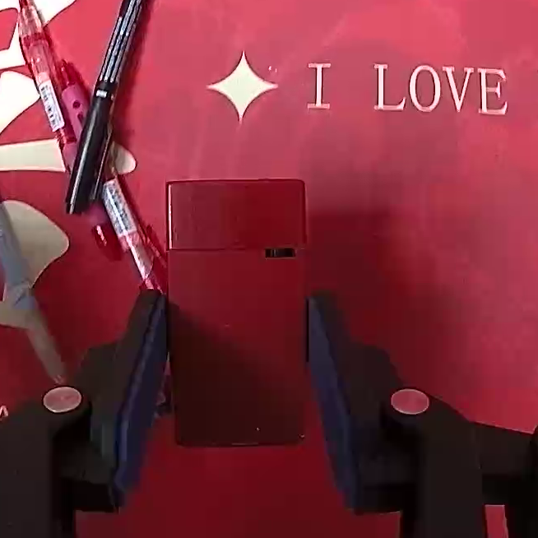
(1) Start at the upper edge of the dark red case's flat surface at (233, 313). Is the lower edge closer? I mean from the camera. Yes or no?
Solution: No
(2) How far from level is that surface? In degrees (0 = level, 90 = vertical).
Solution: 13°
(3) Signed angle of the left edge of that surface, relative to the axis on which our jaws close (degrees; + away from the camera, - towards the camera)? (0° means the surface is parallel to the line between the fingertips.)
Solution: 1
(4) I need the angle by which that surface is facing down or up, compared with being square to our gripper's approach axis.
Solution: 16° up
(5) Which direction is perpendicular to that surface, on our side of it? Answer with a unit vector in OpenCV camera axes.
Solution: x=0.05, y=0.17, z=-0.98
